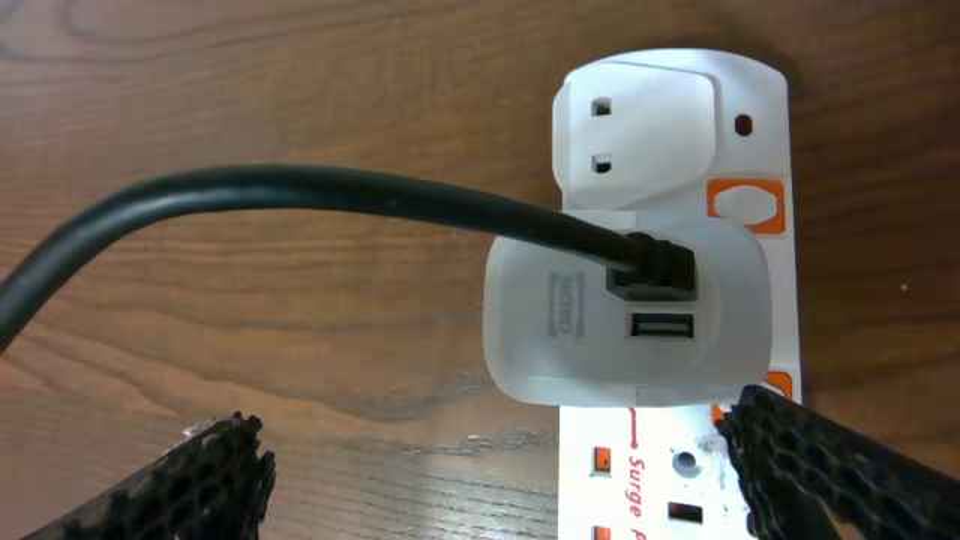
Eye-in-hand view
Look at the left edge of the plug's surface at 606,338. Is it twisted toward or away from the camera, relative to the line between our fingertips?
Away.

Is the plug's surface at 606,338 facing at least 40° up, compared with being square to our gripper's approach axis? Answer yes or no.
No.

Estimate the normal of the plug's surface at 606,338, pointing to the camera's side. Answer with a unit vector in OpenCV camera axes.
x=-0.35, y=-0.06, z=-0.94

